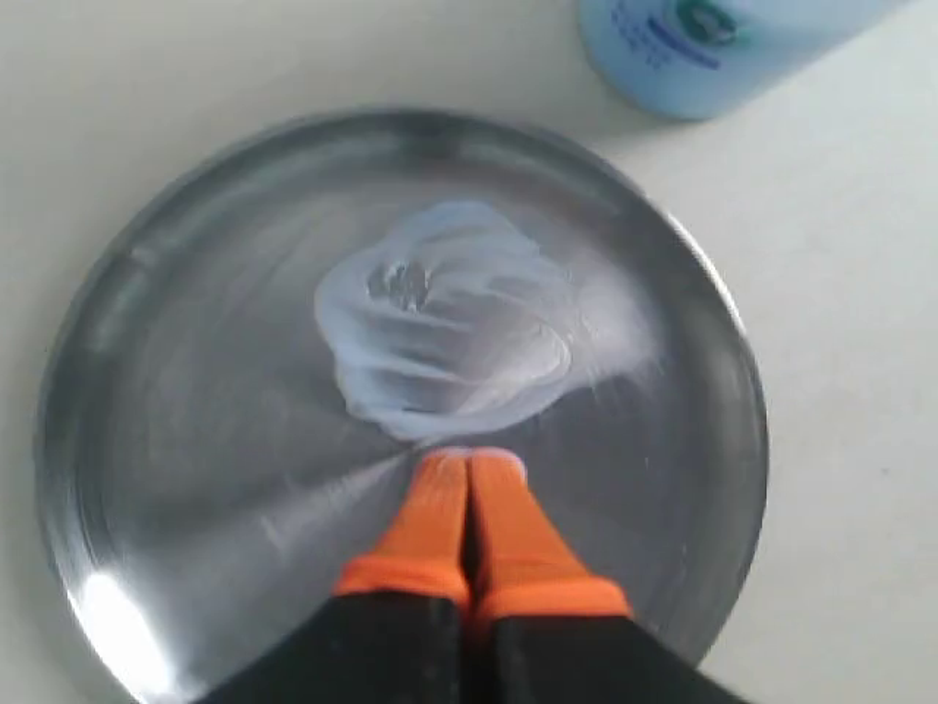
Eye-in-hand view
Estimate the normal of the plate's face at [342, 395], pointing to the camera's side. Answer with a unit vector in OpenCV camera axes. [0.07, 0.06, -1.00]
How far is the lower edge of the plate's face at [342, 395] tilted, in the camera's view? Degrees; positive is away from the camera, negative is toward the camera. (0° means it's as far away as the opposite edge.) 7
